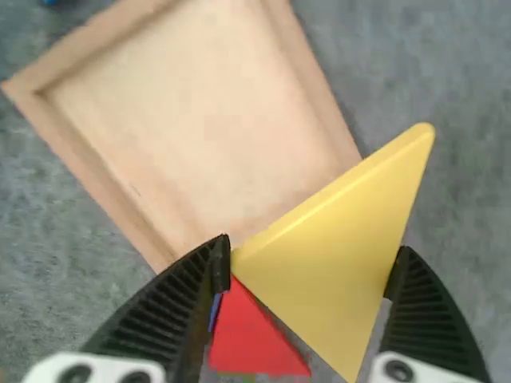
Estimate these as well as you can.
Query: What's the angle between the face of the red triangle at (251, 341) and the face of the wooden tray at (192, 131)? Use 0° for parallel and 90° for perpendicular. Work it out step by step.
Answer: Normal (right, down, forward): [0.03, 0.42, -0.91]
Other normal: [0.05, 0.40, -0.91]
Result: 1 deg.
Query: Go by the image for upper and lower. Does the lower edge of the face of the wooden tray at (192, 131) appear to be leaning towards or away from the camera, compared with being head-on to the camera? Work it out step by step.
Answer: Normal (right, down, forward): [0.05, 0.40, -0.91]
Result: Away.
